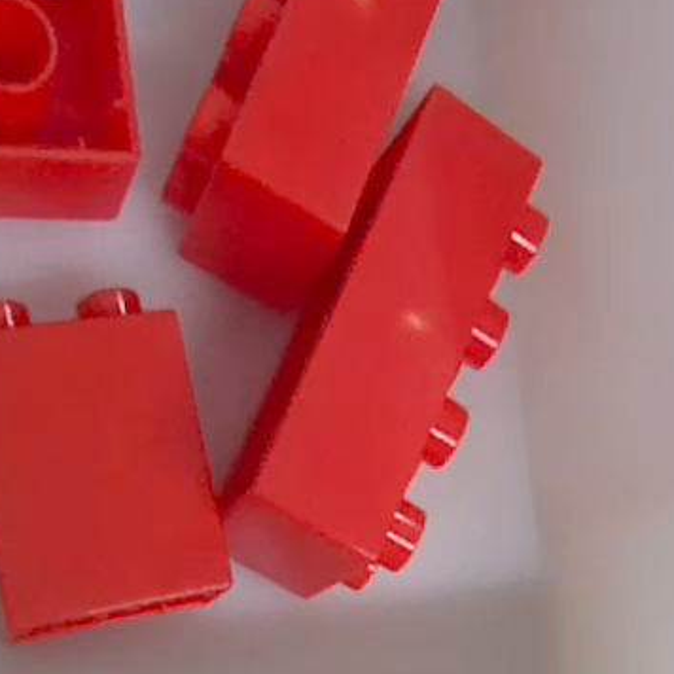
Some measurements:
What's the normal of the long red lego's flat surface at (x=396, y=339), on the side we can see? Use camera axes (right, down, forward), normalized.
(0.29, -0.31, -0.90)

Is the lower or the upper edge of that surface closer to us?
the lower edge

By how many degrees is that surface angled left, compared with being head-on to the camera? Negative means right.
-21

